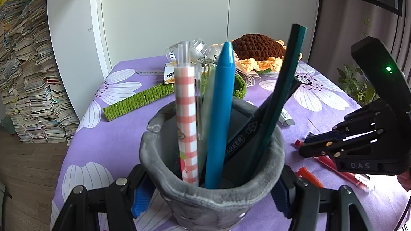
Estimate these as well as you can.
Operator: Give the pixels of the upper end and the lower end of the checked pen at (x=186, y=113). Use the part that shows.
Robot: (x=186, y=41) and (x=190, y=186)
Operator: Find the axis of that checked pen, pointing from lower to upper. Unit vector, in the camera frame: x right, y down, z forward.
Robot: [0.00, -0.96, -0.29]
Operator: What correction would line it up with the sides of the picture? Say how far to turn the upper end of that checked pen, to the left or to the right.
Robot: turn it to the right by 2 degrees
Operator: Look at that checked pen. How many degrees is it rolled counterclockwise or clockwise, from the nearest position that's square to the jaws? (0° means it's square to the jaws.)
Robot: 0 degrees
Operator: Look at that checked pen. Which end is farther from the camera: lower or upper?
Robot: the lower end
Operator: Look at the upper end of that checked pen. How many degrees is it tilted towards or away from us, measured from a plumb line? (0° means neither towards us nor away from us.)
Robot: away from us by 23 degrees
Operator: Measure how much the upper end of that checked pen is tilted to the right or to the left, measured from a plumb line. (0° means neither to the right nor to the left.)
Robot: to the right by 3 degrees
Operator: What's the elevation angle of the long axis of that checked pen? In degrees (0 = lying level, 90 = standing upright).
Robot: 67 degrees
